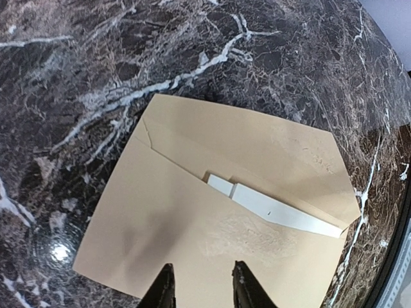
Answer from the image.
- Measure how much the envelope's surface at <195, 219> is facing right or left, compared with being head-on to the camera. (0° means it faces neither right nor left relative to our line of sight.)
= 15° right.
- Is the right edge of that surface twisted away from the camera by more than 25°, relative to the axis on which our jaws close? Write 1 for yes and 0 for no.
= 0
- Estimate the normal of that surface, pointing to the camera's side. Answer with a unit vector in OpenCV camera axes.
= x=0.29, y=-0.13, z=-0.95
